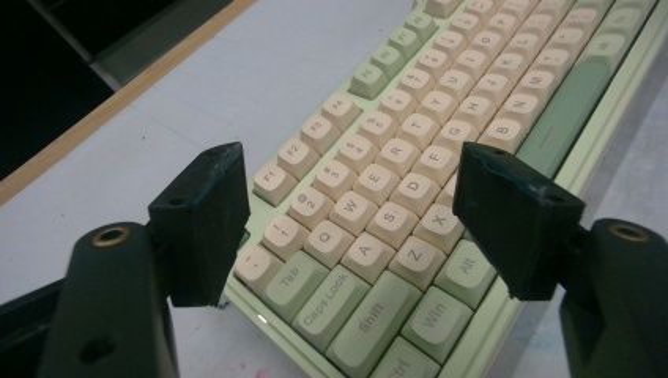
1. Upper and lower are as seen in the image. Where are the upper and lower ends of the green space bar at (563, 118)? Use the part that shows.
(599, 60) and (533, 170)
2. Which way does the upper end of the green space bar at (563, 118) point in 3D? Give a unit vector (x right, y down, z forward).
(0.61, -0.73, 0.31)
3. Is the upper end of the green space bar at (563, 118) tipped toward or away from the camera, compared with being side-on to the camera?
Away.
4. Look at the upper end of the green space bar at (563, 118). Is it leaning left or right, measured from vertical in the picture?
Right.
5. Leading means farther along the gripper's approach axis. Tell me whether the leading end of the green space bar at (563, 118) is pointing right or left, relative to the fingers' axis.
Right.
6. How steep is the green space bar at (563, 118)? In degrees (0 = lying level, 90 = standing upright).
0 degrees.
